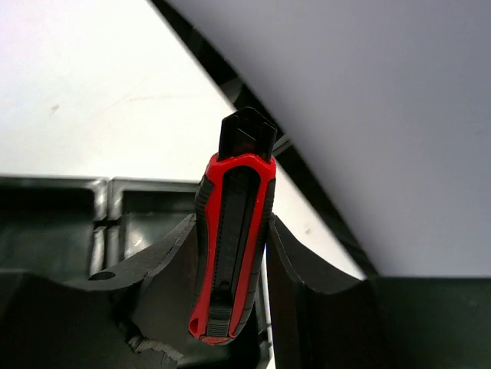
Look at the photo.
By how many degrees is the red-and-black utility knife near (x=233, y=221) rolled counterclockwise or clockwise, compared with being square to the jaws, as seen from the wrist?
clockwise by 9 degrees
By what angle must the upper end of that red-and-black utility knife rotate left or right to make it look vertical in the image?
turn it left by 8 degrees
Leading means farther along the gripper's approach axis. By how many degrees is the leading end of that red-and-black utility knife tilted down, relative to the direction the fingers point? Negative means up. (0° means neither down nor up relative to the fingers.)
-60
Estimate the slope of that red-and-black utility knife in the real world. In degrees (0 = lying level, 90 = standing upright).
38 degrees
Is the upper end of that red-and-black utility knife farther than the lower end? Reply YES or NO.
NO
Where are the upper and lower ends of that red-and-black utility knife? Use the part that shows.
(x=250, y=108) and (x=216, y=344)
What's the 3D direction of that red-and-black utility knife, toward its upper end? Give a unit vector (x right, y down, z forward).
x=0.14, y=-0.93, z=-0.34
